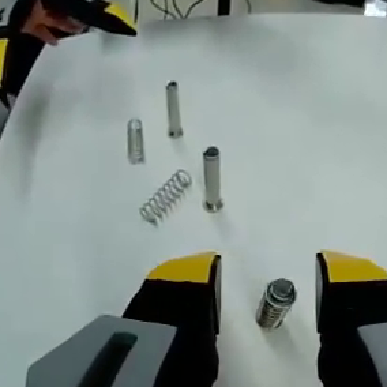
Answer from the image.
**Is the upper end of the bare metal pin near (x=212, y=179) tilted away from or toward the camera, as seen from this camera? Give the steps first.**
Ends: upper (x=210, y=147); lower (x=214, y=211)
Axis, lower to upper (right, down, forward): [-0.08, -0.65, -0.76]
Result: toward

